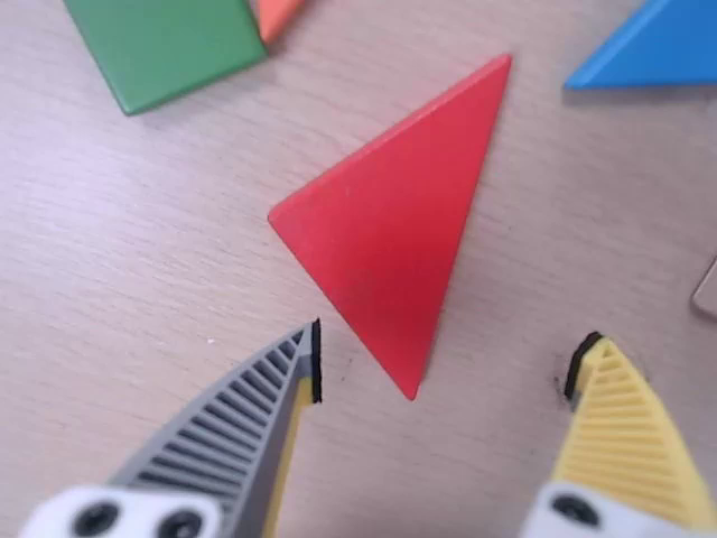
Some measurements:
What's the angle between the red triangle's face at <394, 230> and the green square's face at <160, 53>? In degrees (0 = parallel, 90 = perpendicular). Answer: 2 deg
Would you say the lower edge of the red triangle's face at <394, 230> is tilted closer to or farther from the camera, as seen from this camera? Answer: Farther
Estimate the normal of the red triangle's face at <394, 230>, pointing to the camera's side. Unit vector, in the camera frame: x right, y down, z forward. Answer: x=0.02, y=0.38, z=-0.93
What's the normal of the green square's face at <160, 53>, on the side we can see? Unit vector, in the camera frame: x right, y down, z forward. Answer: x=0.06, y=0.37, z=-0.93
